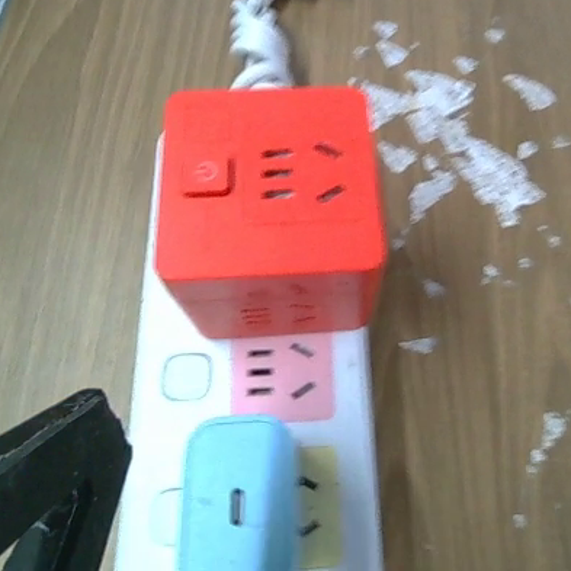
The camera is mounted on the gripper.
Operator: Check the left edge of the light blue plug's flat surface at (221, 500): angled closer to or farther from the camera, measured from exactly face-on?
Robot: Farther.
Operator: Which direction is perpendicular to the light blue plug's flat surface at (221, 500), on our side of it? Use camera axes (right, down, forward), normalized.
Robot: (-0.08, -0.34, -0.94)
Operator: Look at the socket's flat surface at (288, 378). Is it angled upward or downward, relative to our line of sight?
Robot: Up.
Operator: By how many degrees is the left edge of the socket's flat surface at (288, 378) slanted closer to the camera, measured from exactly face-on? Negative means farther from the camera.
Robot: -5
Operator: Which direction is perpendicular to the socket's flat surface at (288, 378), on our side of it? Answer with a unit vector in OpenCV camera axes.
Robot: (-0.09, -0.33, -0.94)
